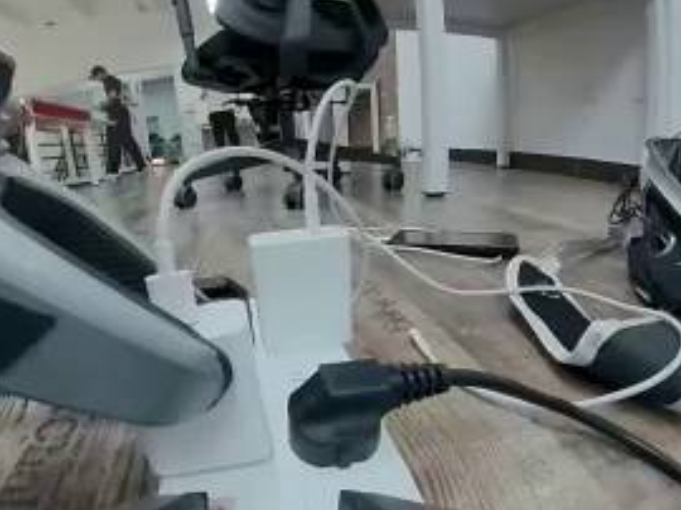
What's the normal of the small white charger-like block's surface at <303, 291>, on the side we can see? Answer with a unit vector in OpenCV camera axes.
[0.23, 0.24, -0.94]
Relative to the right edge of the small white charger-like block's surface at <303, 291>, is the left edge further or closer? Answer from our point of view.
closer
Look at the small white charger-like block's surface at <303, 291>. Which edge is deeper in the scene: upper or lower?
the lower edge
